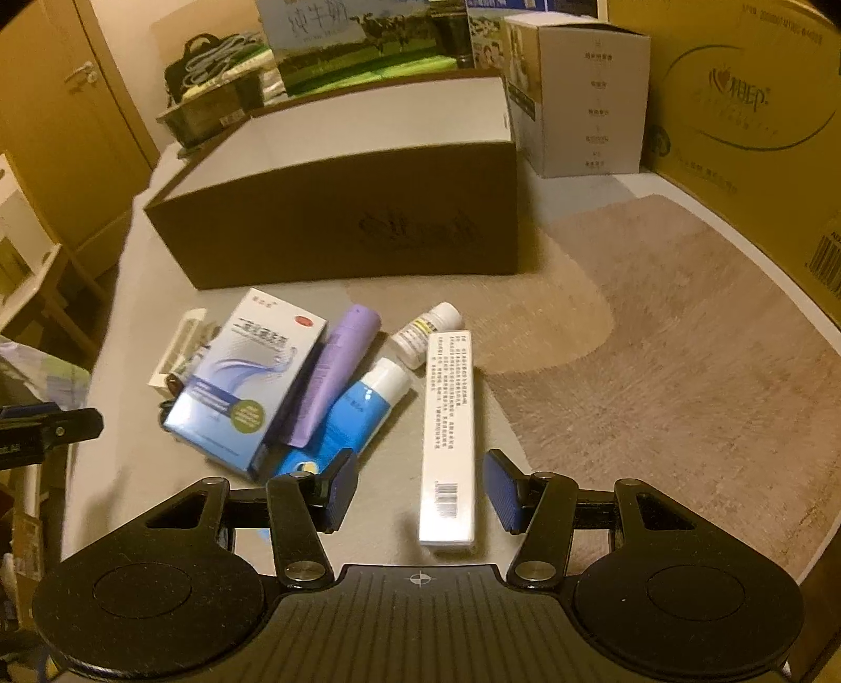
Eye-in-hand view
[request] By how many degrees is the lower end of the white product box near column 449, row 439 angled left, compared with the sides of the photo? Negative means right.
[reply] 0
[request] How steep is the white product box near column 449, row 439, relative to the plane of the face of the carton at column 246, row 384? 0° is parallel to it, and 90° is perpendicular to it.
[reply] 7 degrees
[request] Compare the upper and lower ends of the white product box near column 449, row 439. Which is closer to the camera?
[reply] lower
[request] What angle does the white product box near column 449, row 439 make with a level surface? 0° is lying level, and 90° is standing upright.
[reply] 0 degrees
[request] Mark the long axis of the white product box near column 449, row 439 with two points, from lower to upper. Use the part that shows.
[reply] column 447, row 547 and column 449, row 331
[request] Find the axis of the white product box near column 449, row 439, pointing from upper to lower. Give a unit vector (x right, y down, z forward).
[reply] [-0.04, 0.78, -0.62]
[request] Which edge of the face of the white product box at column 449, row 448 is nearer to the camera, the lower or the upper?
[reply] lower
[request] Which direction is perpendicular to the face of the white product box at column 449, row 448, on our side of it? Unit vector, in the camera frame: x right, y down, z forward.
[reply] [-0.17, -0.61, -0.77]
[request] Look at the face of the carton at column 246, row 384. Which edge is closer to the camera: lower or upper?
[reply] lower
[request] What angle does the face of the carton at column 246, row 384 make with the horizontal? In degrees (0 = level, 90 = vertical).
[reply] 25 degrees
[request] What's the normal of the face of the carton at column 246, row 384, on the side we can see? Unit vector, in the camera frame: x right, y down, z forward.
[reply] [0.24, -0.48, -0.84]
